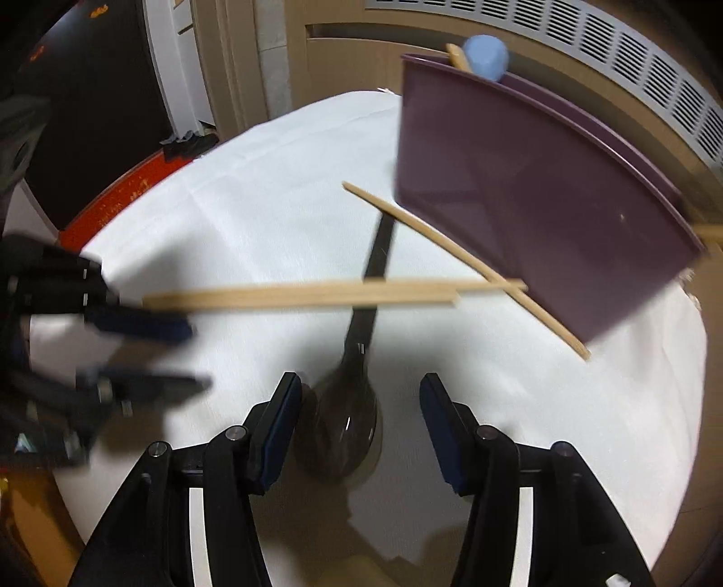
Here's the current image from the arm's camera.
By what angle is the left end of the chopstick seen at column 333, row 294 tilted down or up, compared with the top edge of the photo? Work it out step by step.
Ends: left column 143, row 306; right column 525, row 286
Result: down by 3 deg
